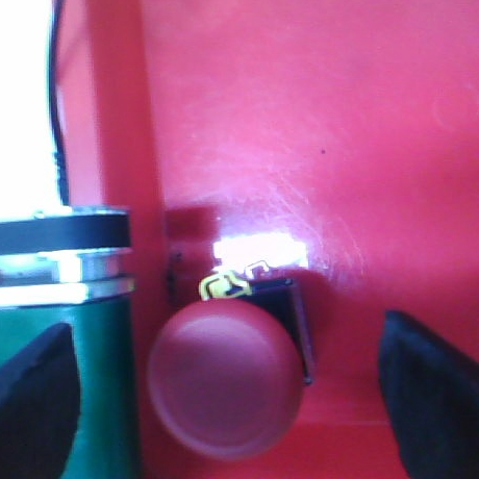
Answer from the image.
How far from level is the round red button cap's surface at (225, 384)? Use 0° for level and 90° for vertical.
1 degree
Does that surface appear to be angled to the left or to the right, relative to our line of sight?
to the left
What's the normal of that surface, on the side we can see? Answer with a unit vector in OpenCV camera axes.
[-0.20, 0.01, -0.98]
